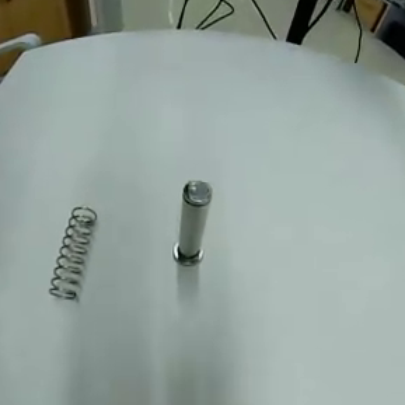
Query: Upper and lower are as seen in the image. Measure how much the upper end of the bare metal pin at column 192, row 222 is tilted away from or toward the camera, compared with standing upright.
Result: 1 degree away
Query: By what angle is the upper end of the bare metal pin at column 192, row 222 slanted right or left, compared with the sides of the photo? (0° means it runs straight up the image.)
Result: 10 degrees right
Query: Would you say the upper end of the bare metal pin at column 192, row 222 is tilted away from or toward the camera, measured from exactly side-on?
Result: Toward
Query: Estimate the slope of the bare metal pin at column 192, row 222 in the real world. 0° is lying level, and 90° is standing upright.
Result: 89 degrees
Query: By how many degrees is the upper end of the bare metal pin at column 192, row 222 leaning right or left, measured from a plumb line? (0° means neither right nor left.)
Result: 0 degrees
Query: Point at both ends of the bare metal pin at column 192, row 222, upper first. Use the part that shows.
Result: column 199, row 181 and column 185, row 264
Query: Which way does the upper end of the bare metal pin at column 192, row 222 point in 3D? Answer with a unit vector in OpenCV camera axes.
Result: x=0.12, y=-0.61, z=-0.78
